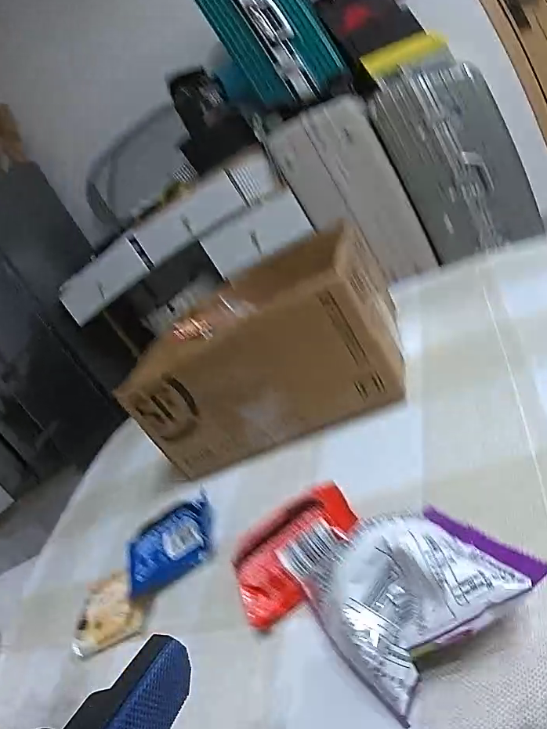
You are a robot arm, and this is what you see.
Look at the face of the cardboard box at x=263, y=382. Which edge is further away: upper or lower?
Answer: Lower.
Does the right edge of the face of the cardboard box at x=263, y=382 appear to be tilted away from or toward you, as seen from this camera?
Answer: Toward.
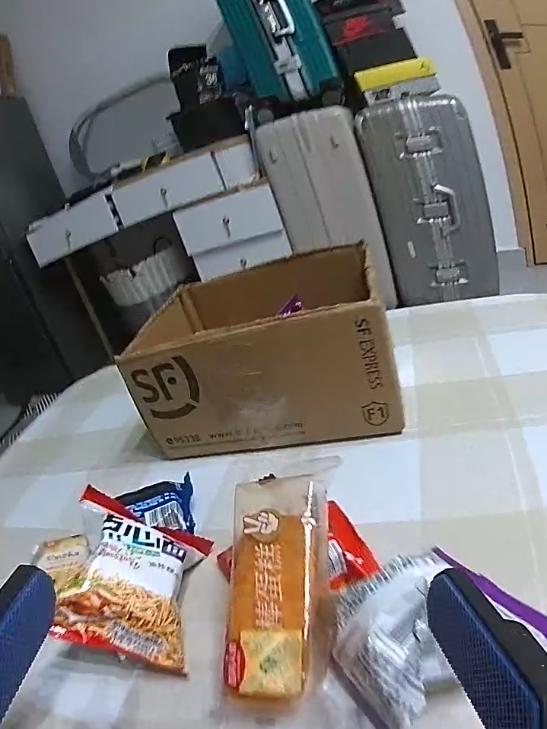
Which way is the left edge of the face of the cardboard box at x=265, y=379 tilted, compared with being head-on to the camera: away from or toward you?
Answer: Away.
